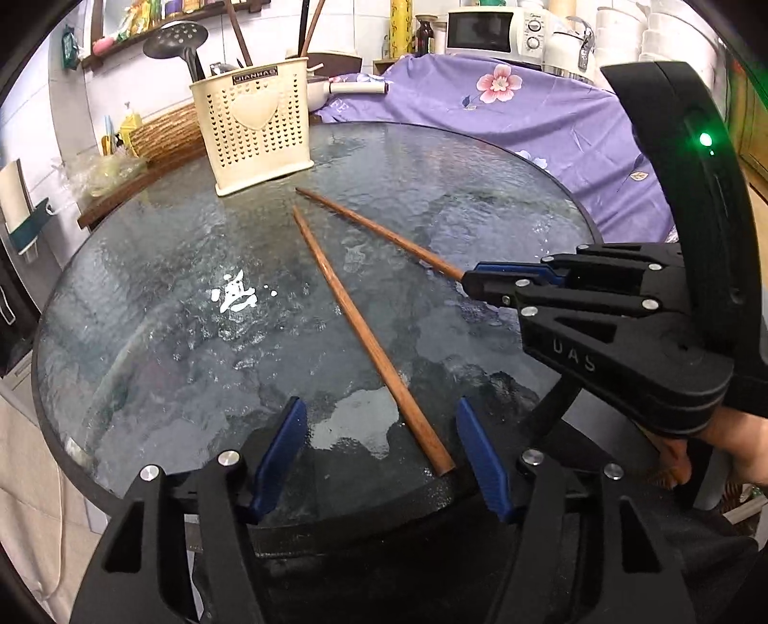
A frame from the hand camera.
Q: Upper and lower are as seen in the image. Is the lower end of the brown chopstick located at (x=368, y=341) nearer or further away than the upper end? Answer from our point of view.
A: Nearer
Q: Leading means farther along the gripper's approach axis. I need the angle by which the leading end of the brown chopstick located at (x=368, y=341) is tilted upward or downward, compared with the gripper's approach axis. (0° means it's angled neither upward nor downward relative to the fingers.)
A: Upward by 34°
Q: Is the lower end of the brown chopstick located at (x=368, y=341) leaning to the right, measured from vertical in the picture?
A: Yes
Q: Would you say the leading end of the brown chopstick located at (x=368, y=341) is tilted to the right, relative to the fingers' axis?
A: No
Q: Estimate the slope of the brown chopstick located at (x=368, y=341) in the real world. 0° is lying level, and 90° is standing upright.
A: 1°
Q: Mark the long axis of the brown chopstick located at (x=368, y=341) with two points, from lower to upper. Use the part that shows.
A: (x=448, y=471) and (x=292, y=208)
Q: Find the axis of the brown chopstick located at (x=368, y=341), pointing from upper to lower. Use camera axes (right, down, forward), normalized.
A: x=0.45, y=0.66, z=-0.61
